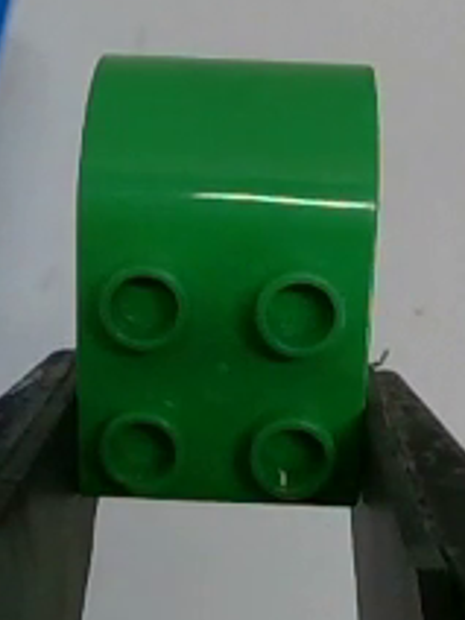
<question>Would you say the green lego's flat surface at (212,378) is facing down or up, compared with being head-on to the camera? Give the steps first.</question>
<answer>Normal (right, down, forward): [-0.02, 0.33, -0.94]
Result: down</answer>
